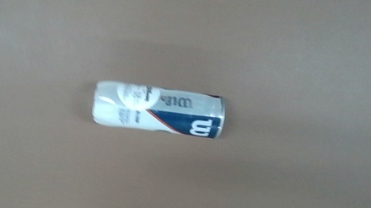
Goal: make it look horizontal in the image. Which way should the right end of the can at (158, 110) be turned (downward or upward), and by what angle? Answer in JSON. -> {"turn": "up", "degrees": 8}
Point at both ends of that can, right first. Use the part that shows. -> (224, 119) and (93, 100)
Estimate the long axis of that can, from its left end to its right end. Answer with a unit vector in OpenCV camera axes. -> [0.98, 0.15, 0.15]
